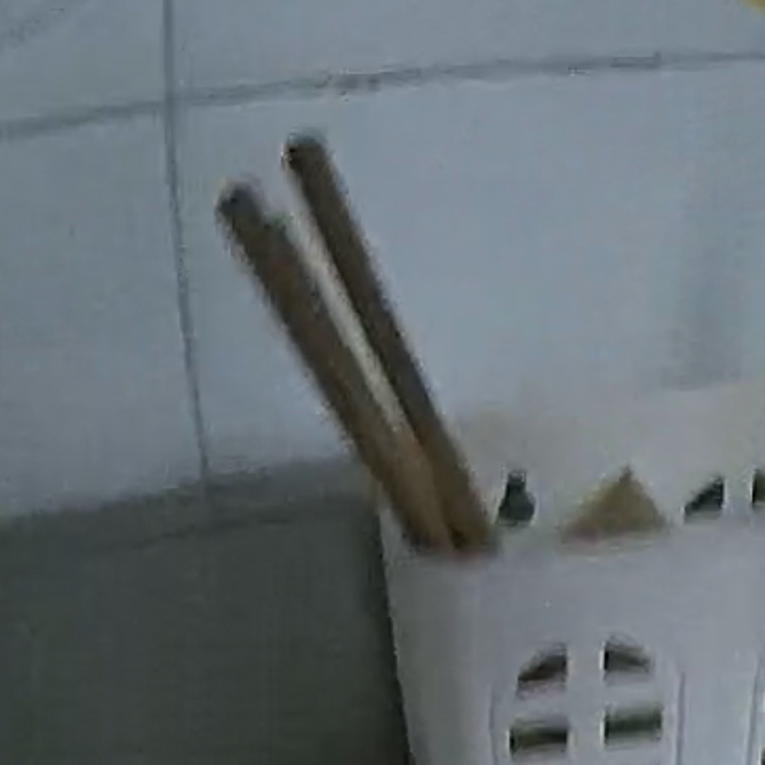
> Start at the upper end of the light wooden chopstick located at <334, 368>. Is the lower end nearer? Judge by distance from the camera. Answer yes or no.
no
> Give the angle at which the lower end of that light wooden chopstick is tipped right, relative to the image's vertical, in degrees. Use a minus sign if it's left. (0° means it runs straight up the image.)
29
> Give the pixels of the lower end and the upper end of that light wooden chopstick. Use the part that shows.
<440, 548> and <235, 184>
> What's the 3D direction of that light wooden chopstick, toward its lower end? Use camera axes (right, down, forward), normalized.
x=0.37, y=0.65, z=0.66
